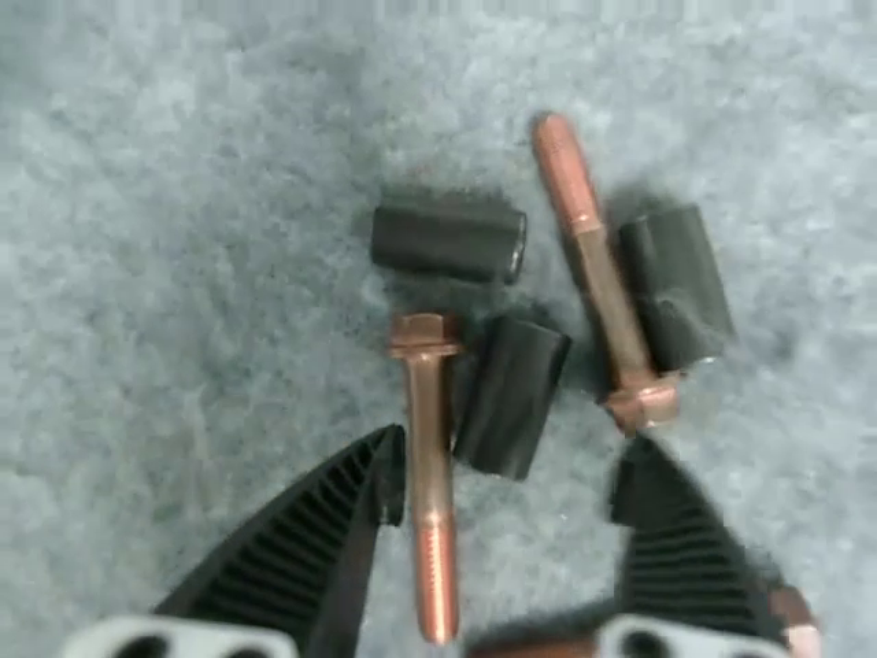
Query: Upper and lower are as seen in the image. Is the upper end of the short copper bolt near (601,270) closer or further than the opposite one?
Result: further
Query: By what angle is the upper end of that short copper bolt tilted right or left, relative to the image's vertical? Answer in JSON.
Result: {"direction": "left", "degrees": 19}
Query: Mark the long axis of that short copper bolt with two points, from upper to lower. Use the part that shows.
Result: (547,115) and (655,424)
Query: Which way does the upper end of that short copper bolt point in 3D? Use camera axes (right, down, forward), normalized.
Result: [-0.26, -0.94, 0.24]
